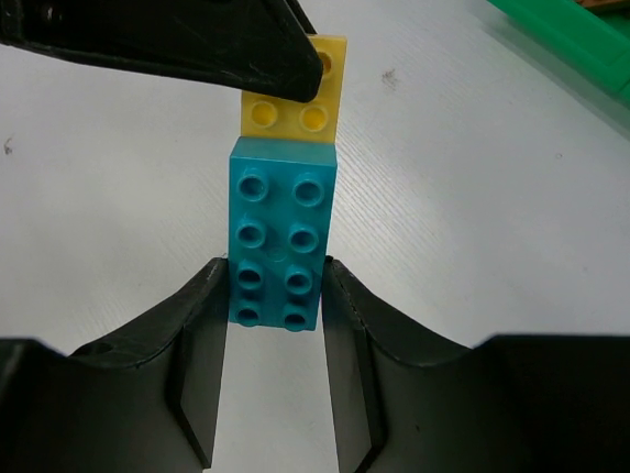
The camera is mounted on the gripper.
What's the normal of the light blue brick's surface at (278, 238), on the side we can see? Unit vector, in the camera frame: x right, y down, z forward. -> [0.01, 0.42, -0.91]
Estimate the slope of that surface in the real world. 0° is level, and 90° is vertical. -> 39°
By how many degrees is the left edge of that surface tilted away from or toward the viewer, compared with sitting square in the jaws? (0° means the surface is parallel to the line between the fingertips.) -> 3° away from the viewer
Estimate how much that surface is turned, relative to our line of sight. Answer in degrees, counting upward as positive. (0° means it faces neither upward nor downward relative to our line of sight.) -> -25
